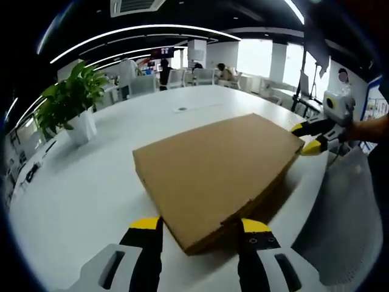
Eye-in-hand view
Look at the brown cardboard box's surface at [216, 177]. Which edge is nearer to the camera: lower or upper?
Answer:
The lower edge.
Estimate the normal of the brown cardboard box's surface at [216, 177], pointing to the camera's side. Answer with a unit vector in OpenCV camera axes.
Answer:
x=0.01, y=-0.81, z=-0.59
